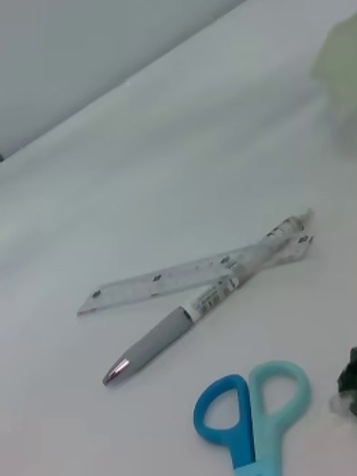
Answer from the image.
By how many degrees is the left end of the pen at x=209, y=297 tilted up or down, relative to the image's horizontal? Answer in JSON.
{"direction": "down", "degrees": 40}
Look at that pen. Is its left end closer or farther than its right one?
closer
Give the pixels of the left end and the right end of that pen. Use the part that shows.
x=104, y=384 and x=311, y=212
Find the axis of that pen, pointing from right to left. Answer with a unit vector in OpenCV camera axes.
(-0.76, 0.59, -0.28)
